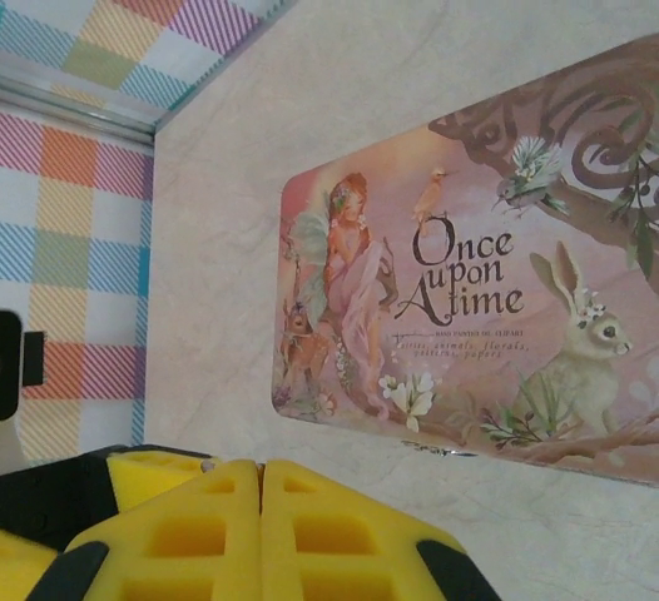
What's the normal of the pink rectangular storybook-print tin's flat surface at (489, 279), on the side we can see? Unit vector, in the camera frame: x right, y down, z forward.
(-0.71, -0.10, -0.70)
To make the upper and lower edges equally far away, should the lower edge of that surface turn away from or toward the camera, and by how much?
turn it away from the camera by 8°
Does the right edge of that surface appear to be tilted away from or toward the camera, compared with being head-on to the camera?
toward the camera
